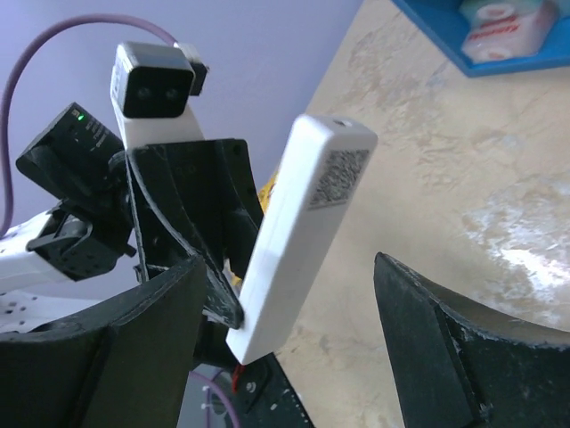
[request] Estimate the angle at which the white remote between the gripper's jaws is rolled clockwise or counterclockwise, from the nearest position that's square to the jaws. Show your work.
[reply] Ends: upper (338, 115); lower (250, 367)
Axis, lower to upper (right, down, forward): [0.26, -0.82, -0.52]
Fingers: [0.01, -0.76, 0.65]
Result: CW by 16 deg
